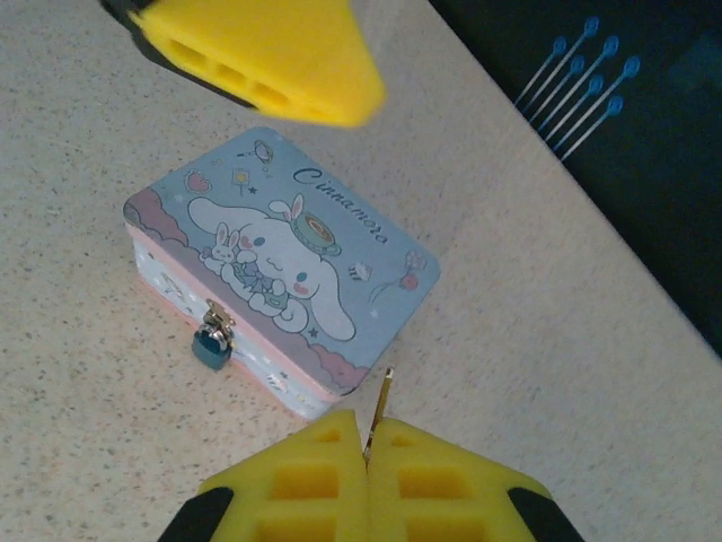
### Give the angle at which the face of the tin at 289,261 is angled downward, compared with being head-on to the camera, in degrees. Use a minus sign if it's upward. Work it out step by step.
Normal (right, down, forward): x=0.31, y=-0.51, z=-0.80
Result: -32

